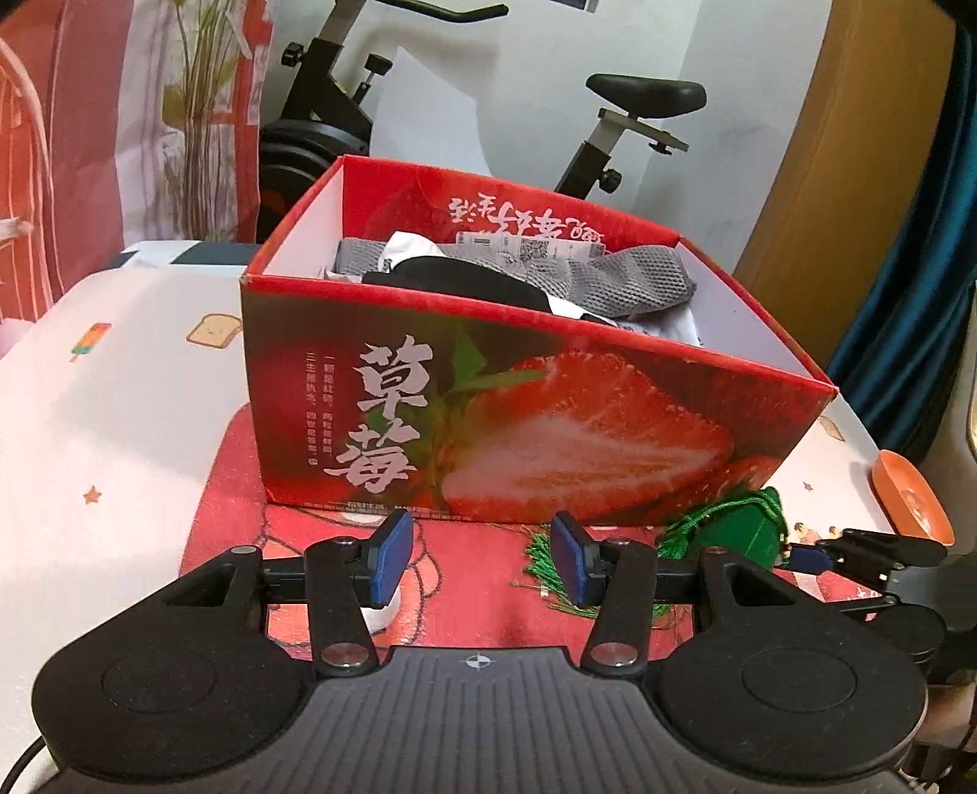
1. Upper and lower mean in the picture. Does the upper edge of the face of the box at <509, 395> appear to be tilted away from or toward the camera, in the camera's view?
Toward the camera
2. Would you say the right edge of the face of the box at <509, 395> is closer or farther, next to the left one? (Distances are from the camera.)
Farther
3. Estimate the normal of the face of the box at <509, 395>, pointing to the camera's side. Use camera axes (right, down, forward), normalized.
x=0.11, y=0.64, z=-0.76
